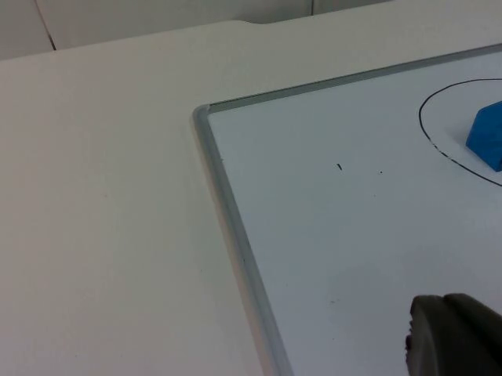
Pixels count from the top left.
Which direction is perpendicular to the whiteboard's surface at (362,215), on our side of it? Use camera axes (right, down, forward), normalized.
(-0.04, -0.67, -0.74)
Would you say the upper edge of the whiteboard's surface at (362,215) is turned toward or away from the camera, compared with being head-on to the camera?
Away
